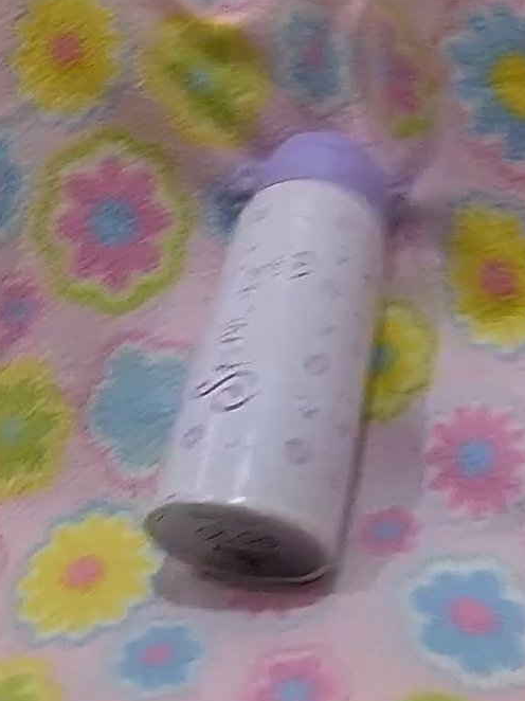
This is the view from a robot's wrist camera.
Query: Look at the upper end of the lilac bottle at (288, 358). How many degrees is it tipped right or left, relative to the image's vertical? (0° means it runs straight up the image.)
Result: 11° right.
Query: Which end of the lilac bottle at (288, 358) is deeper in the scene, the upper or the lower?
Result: The upper end.
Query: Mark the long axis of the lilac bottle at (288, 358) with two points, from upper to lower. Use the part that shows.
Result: (333, 131) and (244, 589)
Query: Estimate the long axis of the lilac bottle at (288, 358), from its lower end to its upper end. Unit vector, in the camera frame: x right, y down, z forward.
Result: x=0.16, y=-0.79, z=0.58
